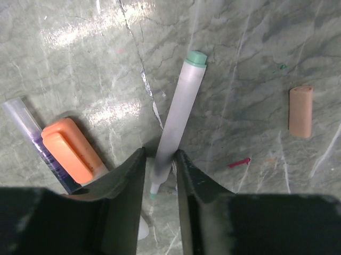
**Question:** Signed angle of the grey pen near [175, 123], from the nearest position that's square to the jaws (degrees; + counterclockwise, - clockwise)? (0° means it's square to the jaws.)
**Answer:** -16

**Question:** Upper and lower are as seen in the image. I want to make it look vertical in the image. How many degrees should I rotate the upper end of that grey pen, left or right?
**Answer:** turn it 18 degrees left

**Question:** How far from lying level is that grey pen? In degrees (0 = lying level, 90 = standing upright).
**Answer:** 2 degrees

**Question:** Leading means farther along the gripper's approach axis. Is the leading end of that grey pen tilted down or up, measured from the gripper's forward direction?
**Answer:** up

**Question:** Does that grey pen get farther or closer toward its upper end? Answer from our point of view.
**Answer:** closer

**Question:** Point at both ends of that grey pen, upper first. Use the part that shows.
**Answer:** [198, 51] and [152, 194]

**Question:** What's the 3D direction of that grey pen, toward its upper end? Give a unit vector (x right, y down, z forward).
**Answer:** x=0.26, y=-0.85, z=-0.46

